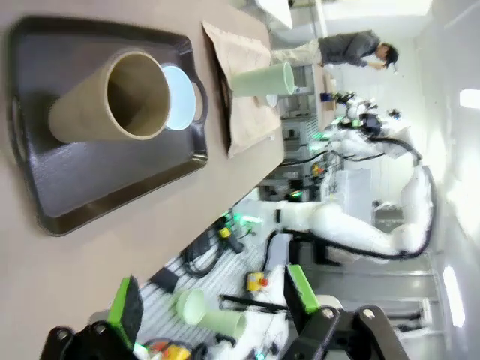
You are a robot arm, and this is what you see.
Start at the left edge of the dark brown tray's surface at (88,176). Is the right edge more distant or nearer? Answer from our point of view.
more distant

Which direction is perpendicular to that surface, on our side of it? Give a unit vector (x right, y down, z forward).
x=0.89, y=0.01, z=-0.45

